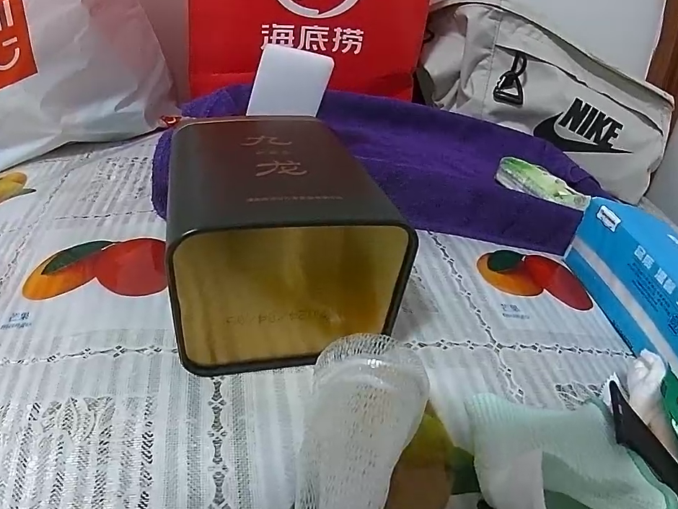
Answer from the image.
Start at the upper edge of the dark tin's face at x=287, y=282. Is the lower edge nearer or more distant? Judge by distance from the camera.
More distant.

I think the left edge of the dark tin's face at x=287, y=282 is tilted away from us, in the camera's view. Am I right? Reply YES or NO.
NO

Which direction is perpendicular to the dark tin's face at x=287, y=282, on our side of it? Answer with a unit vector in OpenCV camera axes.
[0.28, 0.56, -0.78]

